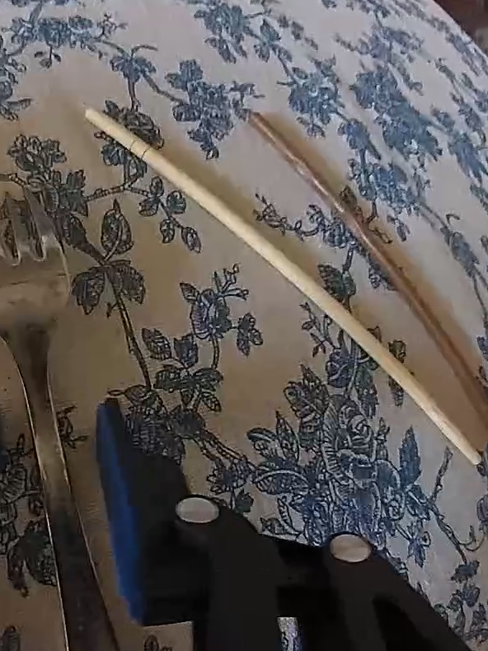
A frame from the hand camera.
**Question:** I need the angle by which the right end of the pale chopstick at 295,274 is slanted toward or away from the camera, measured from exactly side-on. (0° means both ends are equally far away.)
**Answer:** away from the camera by 5 degrees

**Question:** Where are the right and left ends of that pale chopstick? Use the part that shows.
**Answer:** 479,461 and 85,110

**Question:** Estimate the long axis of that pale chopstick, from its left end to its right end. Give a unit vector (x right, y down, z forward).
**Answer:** (0.75, 0.66, 0.05)

